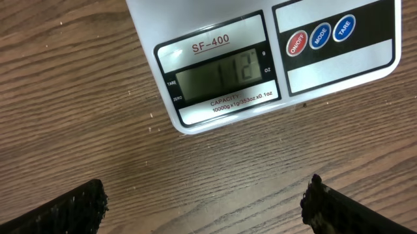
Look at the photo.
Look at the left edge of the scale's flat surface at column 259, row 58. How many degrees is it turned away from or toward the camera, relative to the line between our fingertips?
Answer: 1° toward the camera
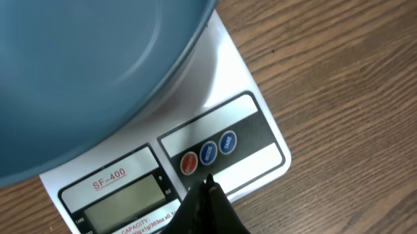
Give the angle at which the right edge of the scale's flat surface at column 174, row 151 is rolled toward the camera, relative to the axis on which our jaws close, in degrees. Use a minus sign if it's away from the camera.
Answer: -2
